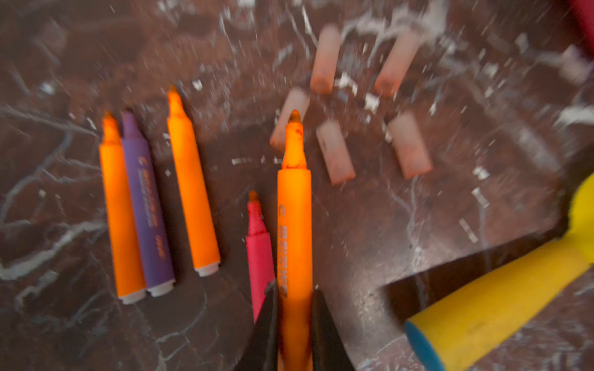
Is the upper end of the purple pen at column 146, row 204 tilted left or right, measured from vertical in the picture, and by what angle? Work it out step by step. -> Ends: upper column 128, row 111; lower column 164, row 294
Result: left by 11°
